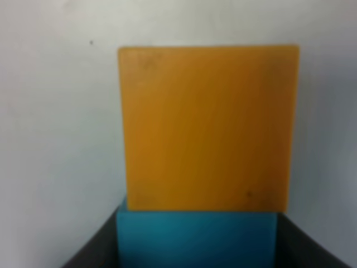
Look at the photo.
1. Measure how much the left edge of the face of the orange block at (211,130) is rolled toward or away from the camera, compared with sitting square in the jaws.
Away by 2 deg
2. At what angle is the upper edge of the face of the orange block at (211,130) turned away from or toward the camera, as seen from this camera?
Toward by 17 deg
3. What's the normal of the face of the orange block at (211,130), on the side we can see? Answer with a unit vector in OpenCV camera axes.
x=-0.03, y=0.30, z=-0.95
